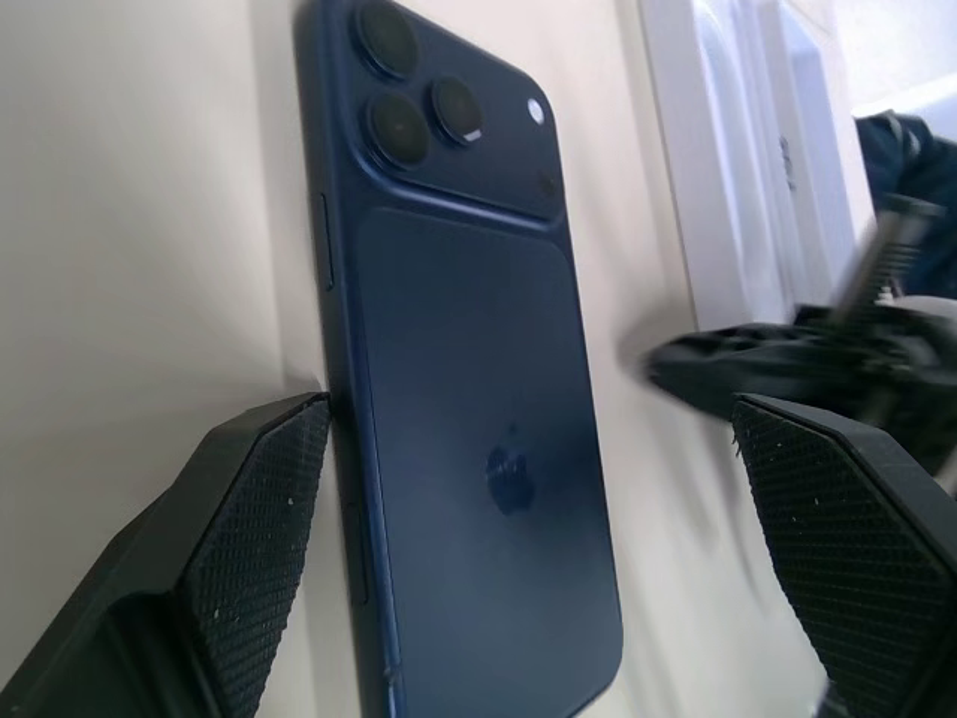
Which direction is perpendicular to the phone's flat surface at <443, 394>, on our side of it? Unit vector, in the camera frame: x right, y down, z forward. (0.76, -0.13, -0.63)
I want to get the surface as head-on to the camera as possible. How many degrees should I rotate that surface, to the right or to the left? turn it 47 degrees to the left
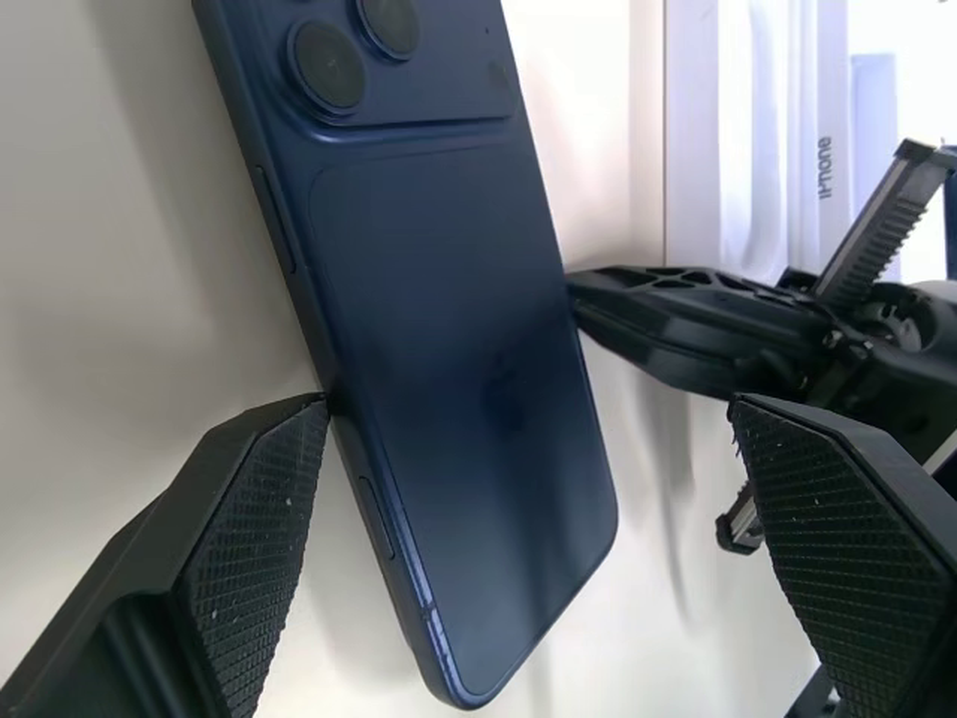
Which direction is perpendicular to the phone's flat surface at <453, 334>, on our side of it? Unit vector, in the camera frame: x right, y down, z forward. (0.75, -0.02, -0.66)
